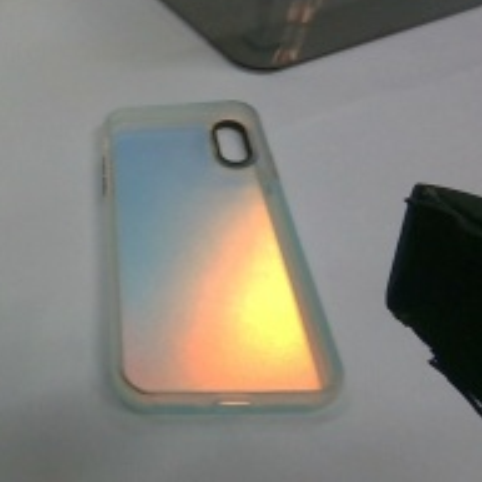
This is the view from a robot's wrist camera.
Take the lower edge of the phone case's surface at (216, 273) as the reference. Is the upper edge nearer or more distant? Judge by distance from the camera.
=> more distant
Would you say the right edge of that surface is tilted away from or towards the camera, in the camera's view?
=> away
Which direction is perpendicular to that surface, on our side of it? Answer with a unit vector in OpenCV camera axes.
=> x=0.16, y=-0.61, z=-0.78
